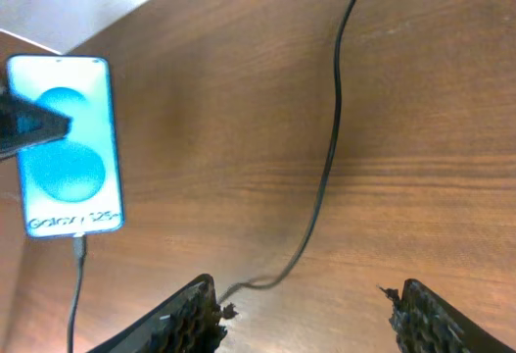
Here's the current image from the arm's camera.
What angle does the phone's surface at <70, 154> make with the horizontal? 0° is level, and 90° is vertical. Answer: 54°.
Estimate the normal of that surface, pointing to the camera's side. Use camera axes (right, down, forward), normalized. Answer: [0.16, 0.01, -0.99]
